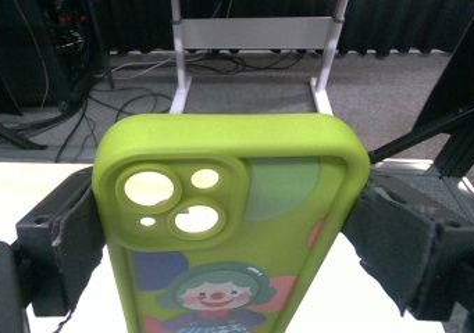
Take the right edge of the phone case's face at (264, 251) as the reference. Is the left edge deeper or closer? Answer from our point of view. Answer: closer
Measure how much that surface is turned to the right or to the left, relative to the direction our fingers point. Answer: to the right by 4°
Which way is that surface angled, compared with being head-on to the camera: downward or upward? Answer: downward
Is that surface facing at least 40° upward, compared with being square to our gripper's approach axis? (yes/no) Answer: no
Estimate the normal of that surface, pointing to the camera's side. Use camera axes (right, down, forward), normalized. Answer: [0.17, 0.58, -0.79]
